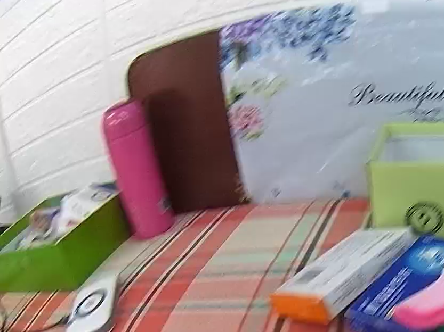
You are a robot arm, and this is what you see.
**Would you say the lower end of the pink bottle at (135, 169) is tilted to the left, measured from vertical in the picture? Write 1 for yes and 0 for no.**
0

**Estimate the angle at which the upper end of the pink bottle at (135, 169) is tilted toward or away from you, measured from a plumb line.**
Toward by 1 deg.

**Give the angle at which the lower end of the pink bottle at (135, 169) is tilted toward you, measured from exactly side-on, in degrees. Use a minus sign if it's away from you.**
-12

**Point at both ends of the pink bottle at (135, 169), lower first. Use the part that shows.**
(156, 235) and (119, 103)

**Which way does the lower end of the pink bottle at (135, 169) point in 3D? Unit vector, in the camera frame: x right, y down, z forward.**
[0.24, 0.93, 0.27]

